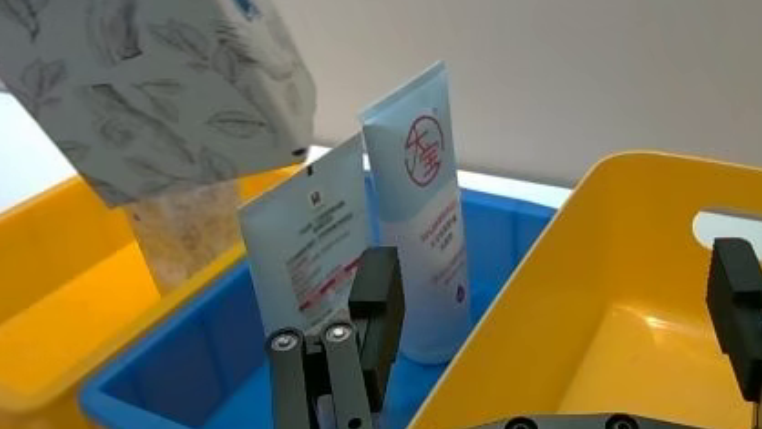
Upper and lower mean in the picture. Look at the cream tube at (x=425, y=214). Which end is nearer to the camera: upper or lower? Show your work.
Ends: upper (x=402, y=66); lower (x=447, y=362)
Axis, lower to upper (right, down, forward): x=-0.16, y=-0.89, z=-0.43
Result: upper
